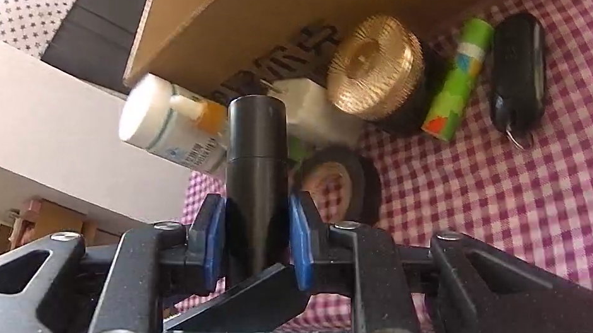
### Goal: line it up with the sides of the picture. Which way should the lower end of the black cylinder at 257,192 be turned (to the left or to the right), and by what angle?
Turn it right by 1°

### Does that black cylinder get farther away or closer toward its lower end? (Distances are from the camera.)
Closer

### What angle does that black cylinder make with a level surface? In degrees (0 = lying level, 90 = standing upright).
7°

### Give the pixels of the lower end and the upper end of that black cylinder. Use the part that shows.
255,288 and 258,95

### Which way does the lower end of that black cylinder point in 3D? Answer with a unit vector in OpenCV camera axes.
(0.02, 0.95, -0.30)

